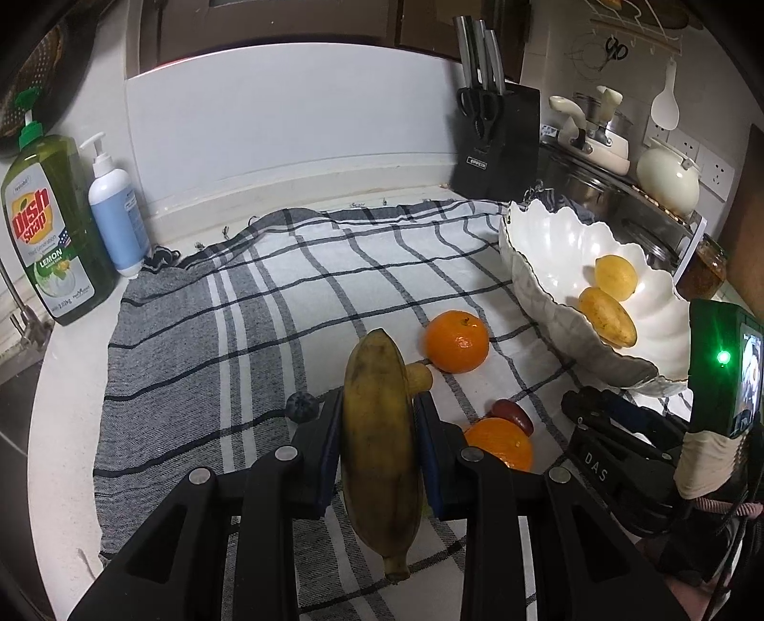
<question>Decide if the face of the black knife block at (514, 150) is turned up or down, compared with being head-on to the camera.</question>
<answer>down</answer>
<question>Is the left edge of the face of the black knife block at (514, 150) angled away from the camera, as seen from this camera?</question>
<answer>no</answer>
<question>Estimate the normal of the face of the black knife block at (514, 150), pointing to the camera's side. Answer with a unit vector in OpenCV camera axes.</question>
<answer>[0.50, 0.62, -0.61]</answer>
